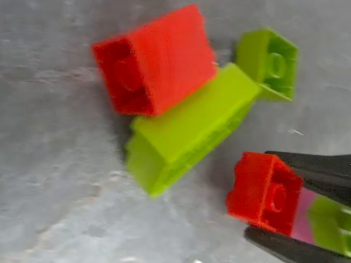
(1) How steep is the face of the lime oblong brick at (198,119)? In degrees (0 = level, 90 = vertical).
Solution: 40°
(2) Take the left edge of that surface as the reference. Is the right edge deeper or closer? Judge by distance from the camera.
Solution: deeper
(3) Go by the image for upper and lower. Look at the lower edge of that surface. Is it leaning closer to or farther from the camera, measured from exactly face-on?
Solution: closer to the camera
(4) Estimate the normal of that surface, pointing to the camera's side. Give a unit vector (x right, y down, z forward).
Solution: [0.29, -0.51, -0.81]
